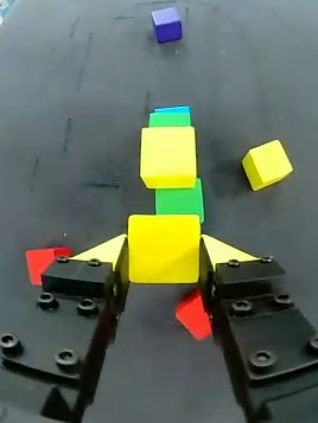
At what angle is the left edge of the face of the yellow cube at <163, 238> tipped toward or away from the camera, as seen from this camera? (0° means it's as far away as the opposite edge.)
away by 1 deg

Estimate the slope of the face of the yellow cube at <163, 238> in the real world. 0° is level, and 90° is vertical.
15 deg

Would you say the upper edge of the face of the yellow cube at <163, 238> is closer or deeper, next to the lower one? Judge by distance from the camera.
deeper

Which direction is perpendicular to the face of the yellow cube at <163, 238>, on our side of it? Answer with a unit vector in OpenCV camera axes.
(-0.04, -0.37, -0.93)

